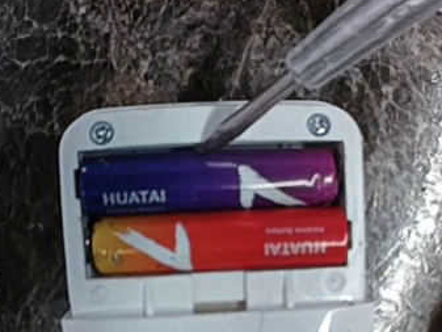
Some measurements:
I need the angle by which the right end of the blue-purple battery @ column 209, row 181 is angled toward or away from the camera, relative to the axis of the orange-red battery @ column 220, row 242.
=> away from the camera by 1 deg
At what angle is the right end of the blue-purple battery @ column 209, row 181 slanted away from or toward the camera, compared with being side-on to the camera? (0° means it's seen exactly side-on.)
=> away from the camera by 3 deg
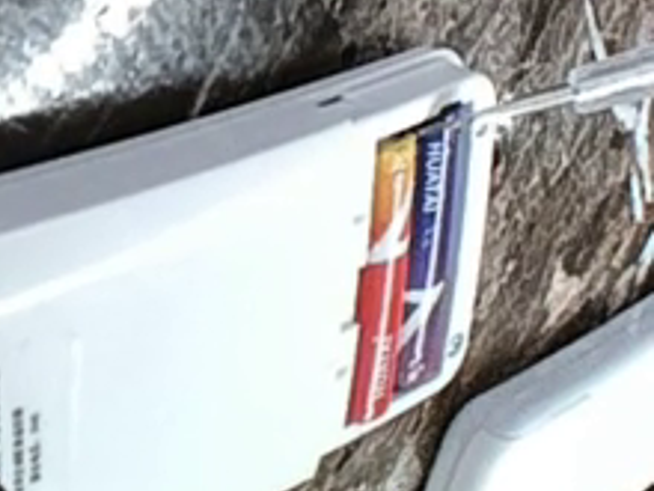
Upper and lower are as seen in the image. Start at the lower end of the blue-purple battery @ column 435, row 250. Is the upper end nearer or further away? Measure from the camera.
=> nearer
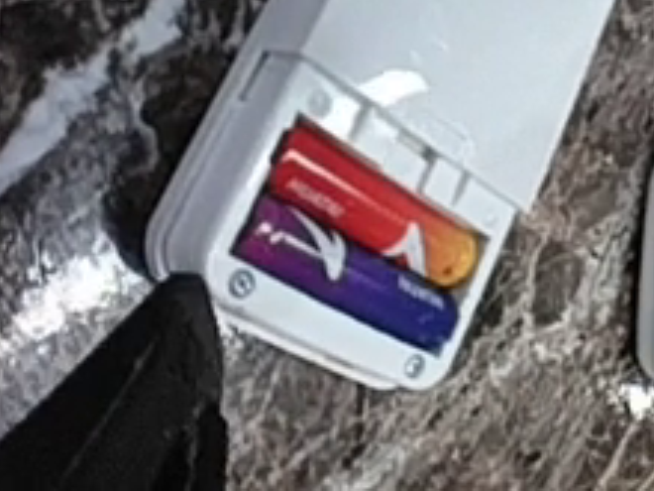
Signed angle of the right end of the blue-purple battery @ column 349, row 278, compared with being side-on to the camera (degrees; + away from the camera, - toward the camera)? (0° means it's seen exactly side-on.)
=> 42
